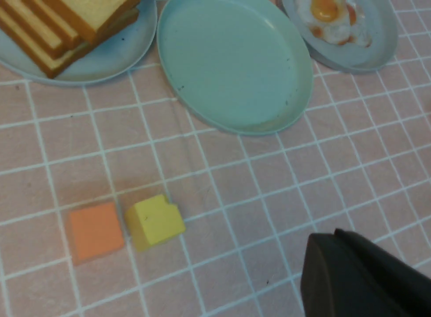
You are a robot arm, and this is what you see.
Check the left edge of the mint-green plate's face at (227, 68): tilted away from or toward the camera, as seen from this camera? Toward the camera.
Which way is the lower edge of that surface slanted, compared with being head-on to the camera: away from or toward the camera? Toward the camera.
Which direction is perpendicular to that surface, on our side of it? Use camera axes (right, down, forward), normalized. [0.40, -0.34, -0.85]
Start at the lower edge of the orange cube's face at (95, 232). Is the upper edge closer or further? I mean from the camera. Further.
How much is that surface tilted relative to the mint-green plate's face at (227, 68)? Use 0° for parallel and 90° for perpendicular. 1 degree.
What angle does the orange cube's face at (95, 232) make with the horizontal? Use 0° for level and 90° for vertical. 2 degrees.
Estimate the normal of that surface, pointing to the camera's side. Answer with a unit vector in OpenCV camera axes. [0.39, -0.34, -0.86]
